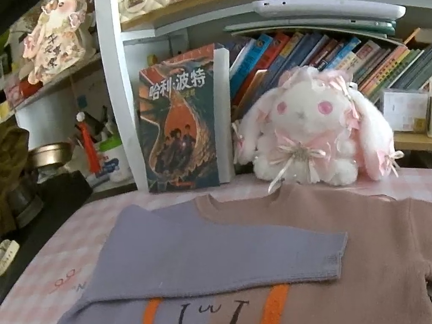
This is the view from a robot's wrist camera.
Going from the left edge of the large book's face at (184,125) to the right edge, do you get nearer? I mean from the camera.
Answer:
yes
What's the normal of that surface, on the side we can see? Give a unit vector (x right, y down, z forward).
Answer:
[-0.57, 0.14, -0.81]
